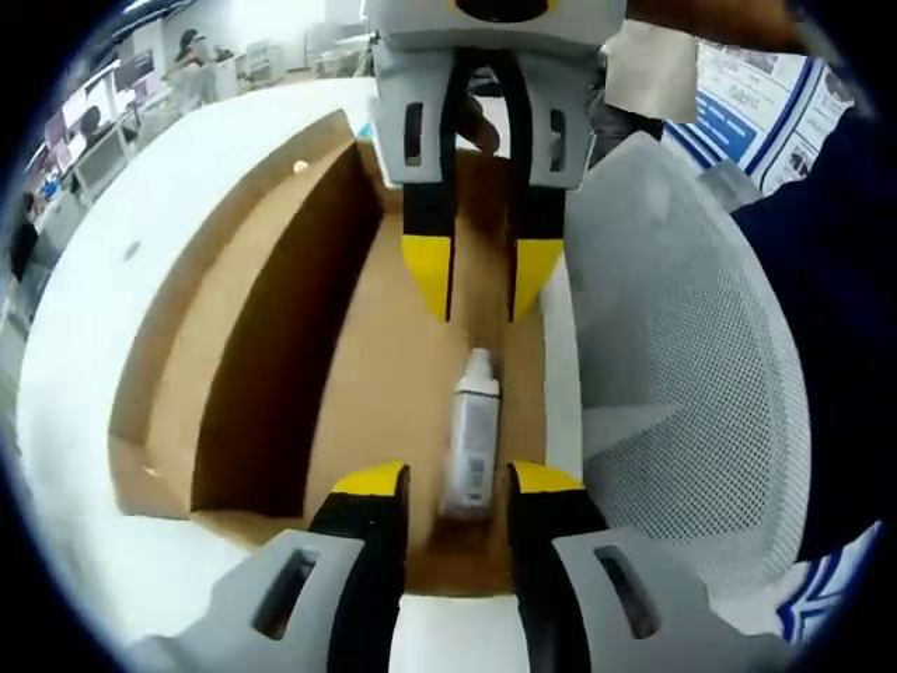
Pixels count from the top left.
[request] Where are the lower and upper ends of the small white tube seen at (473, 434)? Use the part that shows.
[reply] (464, 520) and (481, 348)
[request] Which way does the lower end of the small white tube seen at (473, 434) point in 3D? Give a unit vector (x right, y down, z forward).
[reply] x=-0.13, y=0.86, z=-0.49
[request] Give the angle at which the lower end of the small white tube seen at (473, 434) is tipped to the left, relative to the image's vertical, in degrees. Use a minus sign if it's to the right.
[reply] 6
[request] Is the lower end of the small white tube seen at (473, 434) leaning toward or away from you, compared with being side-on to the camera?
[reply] toward
